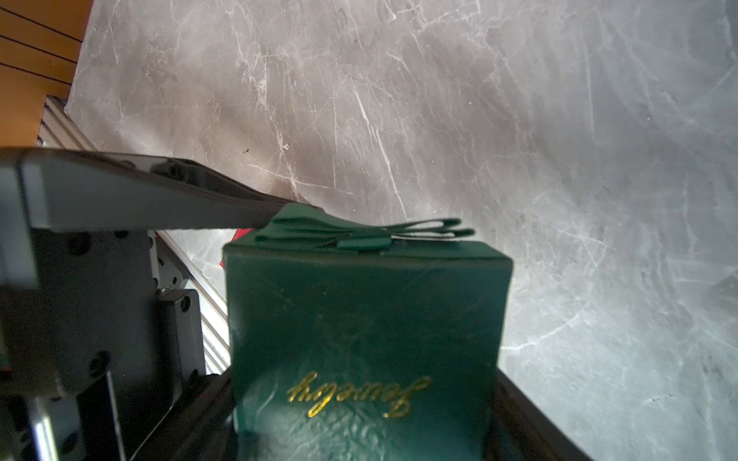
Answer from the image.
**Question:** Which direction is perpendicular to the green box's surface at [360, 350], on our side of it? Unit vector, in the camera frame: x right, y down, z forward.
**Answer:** [0.00, 0.17, -0.99]

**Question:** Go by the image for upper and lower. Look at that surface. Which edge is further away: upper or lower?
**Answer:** the lower edge

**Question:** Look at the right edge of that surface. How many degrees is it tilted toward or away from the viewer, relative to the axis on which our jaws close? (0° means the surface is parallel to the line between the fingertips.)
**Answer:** 1° toward the viewer

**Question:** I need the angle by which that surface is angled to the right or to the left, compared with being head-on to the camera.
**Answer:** 2° to the left

